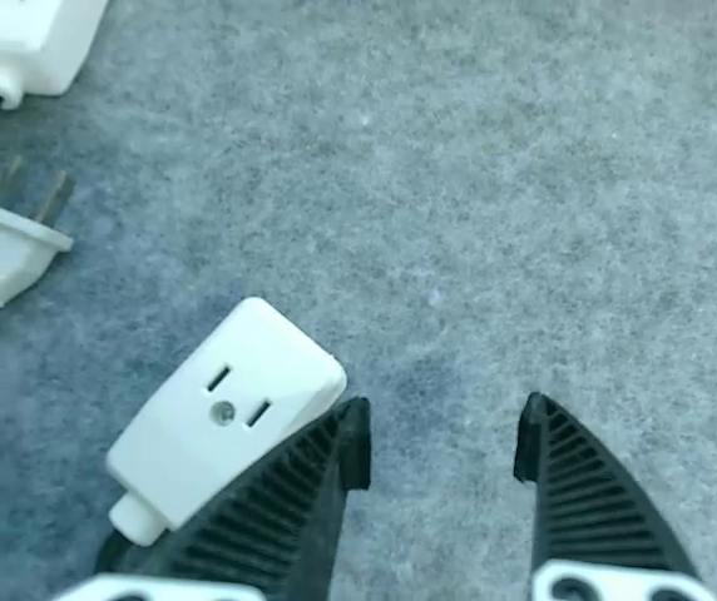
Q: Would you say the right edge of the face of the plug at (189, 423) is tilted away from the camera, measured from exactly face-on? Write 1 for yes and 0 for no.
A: 0
